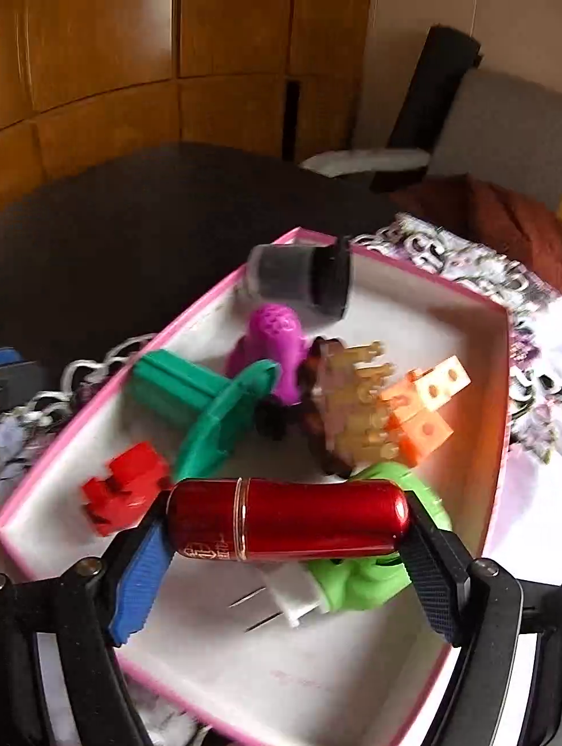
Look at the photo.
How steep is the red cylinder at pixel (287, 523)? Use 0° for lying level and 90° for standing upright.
2°
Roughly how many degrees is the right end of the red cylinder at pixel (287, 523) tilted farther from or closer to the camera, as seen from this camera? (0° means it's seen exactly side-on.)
1° farther from the camera
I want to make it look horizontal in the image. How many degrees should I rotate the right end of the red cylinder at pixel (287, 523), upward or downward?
turn it 1° downward
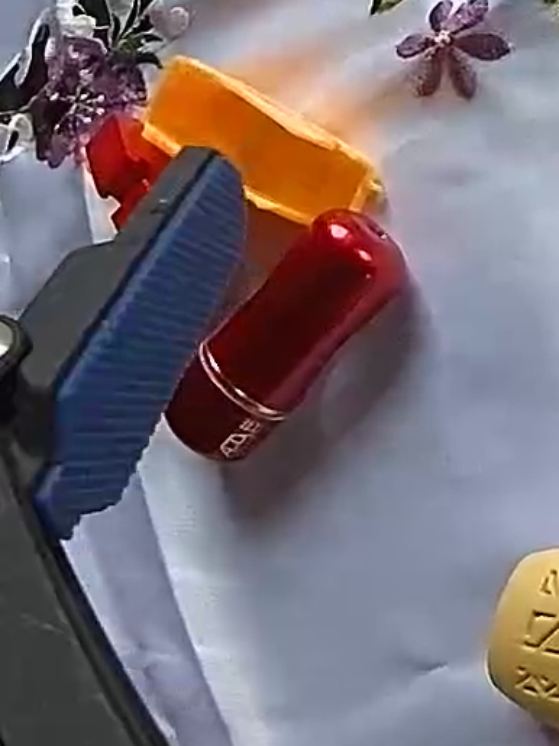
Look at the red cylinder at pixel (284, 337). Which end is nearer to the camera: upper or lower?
the upper end
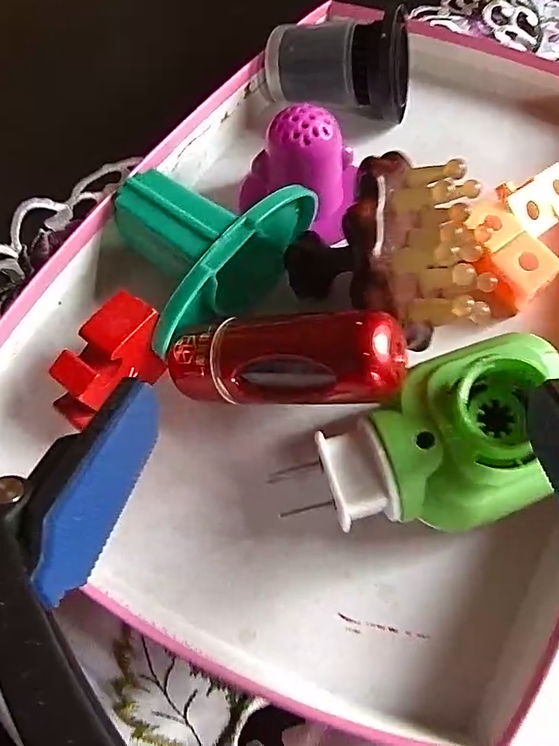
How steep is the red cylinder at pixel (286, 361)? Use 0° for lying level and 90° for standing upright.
21°
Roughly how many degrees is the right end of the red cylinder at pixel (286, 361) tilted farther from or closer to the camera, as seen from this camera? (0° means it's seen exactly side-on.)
28° closer to the camera
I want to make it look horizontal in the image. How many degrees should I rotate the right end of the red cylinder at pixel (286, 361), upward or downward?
turn it 1° downward
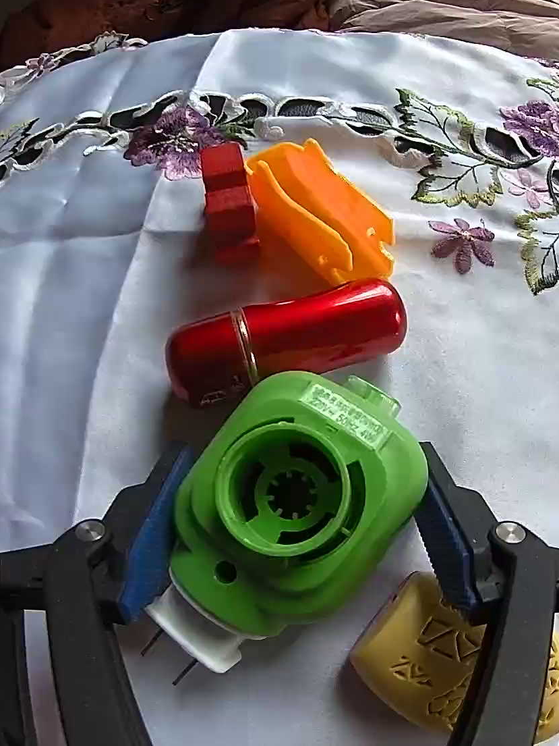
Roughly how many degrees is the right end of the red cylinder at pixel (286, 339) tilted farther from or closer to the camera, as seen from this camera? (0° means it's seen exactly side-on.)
10° farther from the camera
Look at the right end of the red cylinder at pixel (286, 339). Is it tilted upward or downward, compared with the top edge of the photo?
upward
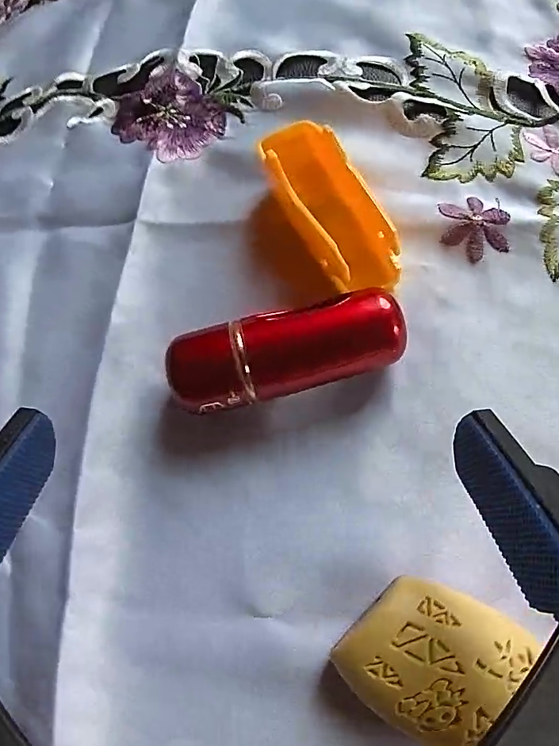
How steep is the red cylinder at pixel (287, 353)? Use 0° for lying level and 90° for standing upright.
4°
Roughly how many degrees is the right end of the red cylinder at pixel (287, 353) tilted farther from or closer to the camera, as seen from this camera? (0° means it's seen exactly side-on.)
4° farther from the camera
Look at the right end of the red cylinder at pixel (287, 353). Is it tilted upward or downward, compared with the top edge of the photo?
upward
